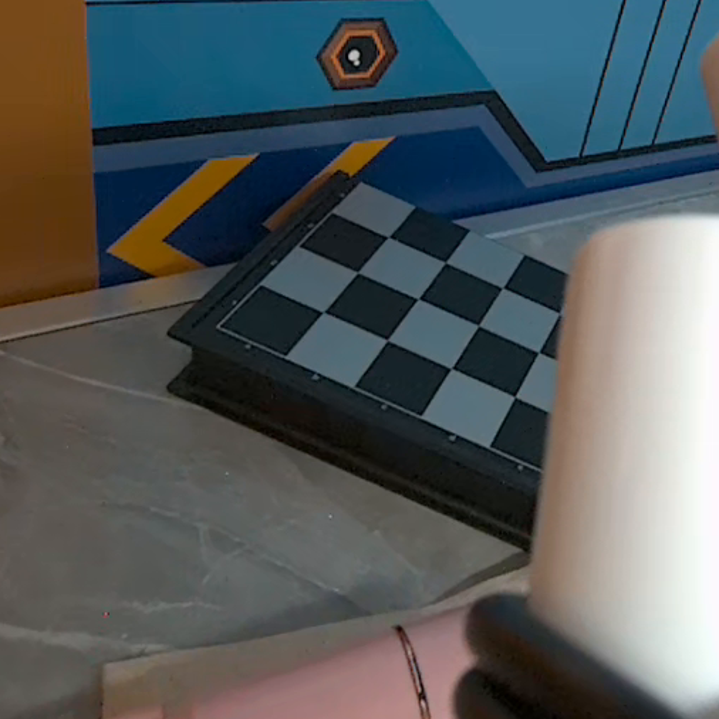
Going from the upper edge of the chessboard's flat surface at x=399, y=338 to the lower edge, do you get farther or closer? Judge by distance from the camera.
Closer.
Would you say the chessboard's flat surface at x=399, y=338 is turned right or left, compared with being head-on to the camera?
Right.
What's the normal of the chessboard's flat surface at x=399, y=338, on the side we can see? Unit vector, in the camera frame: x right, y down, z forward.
(0.10, -0.70, -0.71)
